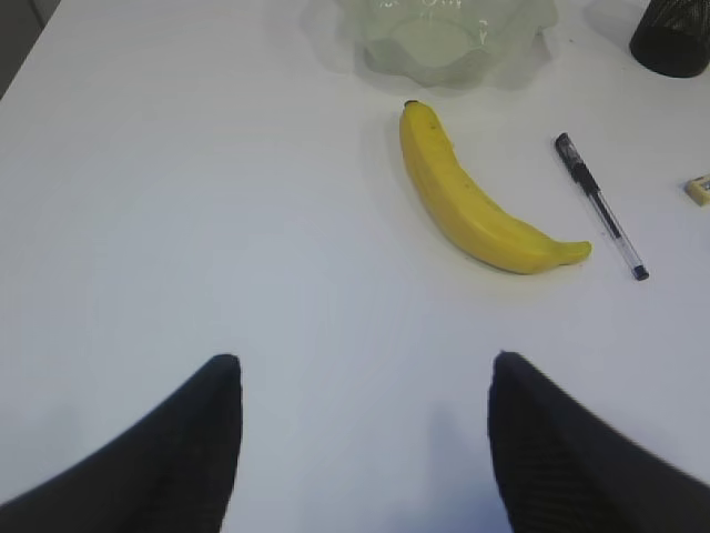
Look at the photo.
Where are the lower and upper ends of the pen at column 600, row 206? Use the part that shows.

column 645, row 279 and column 558, row 136

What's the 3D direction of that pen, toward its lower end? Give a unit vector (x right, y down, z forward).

x=0.25, y=0.84, z=-0.48

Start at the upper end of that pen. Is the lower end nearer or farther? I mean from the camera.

nearer

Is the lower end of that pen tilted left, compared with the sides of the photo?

no

